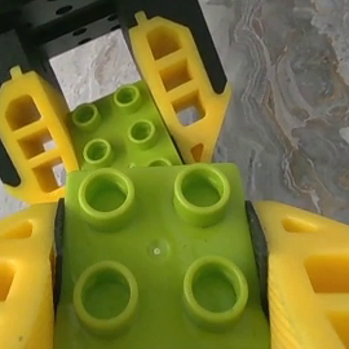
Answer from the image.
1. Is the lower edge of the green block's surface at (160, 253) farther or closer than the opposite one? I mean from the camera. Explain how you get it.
Normal (right, down, forward): x=-0.03, y=-0.48, z=-0.87
Result: Closer.
